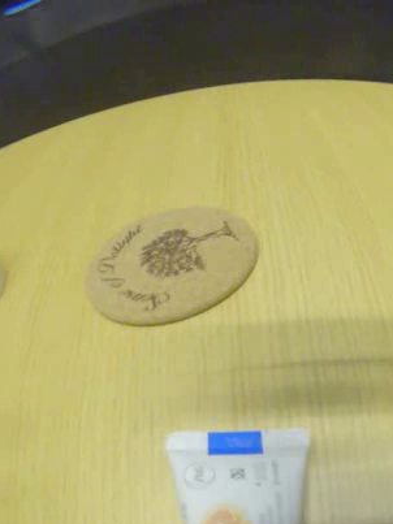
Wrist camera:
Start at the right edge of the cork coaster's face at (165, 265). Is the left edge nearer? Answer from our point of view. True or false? false
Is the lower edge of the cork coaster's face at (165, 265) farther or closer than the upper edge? closer
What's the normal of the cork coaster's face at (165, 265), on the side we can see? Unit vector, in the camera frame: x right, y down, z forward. (-0.26, -0.70, -0.66)
